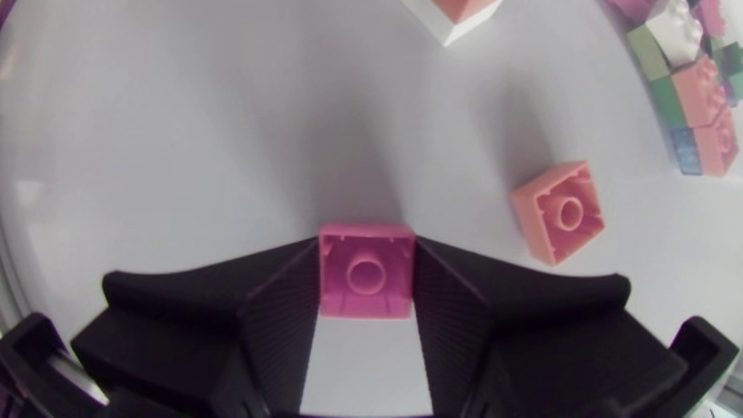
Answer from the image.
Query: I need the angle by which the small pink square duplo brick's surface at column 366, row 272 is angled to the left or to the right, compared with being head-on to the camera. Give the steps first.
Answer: Normal (right, down, forward): [0.00, 0.15, -0.99]
Result: 1° left.
